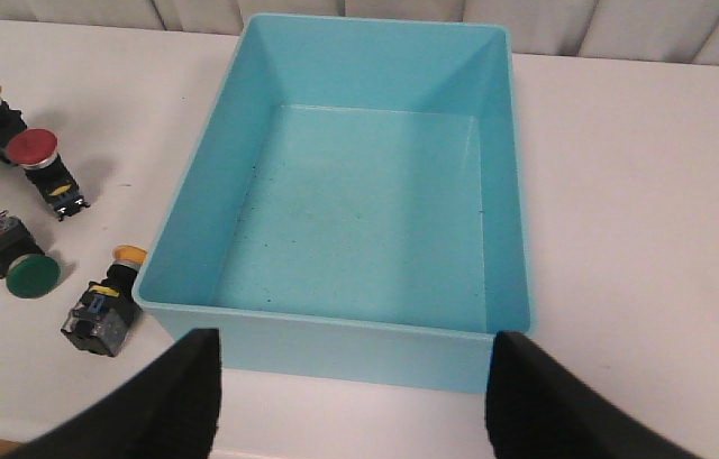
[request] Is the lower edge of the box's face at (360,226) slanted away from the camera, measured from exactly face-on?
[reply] Nope.
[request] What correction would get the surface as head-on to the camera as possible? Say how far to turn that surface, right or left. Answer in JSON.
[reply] {"turn": "left", "degrees": 2}
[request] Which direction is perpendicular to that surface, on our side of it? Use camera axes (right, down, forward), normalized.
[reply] [0.02, -0.62, -0.78]
